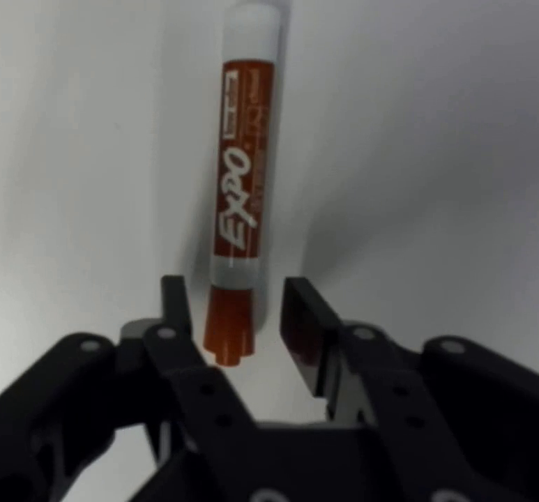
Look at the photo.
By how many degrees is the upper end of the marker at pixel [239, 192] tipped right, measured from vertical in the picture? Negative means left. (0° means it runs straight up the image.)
4
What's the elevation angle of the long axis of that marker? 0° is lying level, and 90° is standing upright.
1°.
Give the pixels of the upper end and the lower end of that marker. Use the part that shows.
[251, 3] and [228, 365]
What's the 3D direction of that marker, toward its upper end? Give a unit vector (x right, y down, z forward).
x=0.07, y=-0.99, z=-0.11
